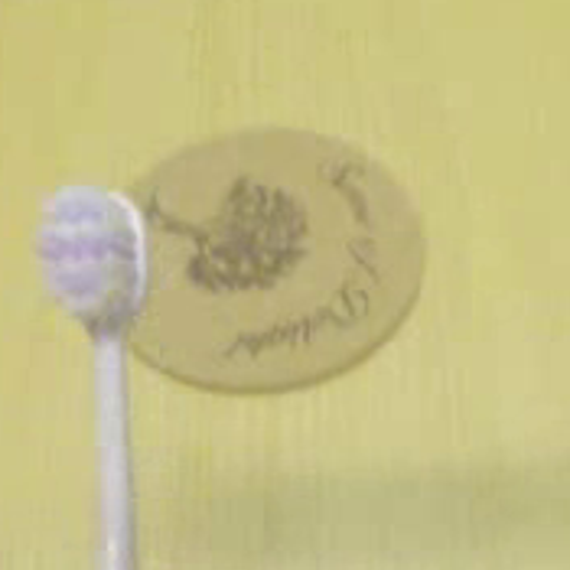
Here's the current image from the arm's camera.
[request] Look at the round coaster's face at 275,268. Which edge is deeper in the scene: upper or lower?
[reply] the upper edge
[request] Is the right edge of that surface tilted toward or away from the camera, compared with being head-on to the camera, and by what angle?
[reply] 5 degrees toward the camera
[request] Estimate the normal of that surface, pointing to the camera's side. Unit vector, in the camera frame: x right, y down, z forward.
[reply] (-0.06, -0.56, -0.83)
